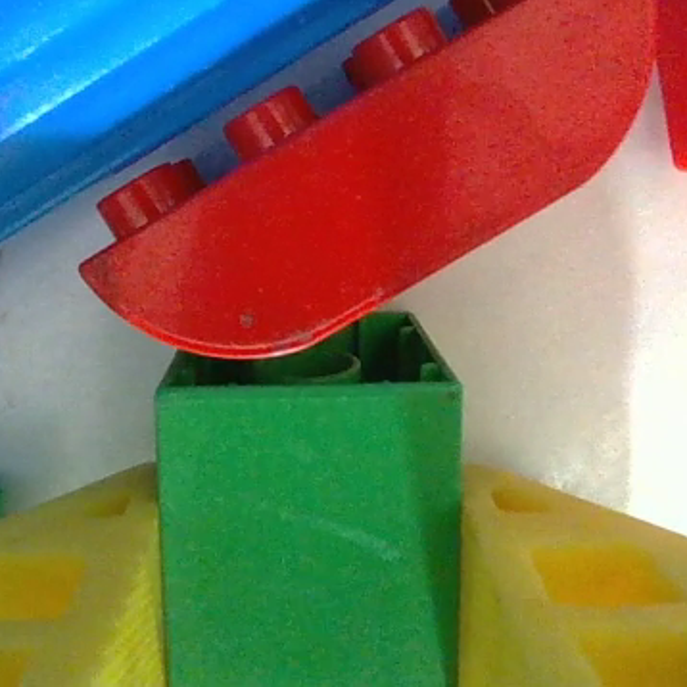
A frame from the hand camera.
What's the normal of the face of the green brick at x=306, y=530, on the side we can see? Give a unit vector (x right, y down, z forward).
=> (0.09, 0.19, -0.98)
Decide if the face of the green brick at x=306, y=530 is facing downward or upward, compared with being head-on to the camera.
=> Downward.
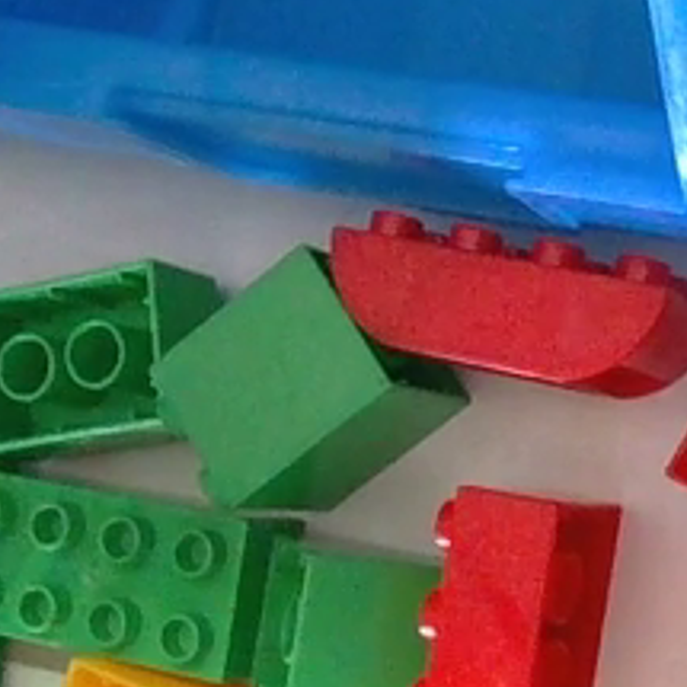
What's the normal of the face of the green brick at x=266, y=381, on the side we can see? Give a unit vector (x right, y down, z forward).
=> (-0.52, -0.12, -0.85)
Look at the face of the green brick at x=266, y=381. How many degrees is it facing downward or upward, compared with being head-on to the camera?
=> Upward by 6°.
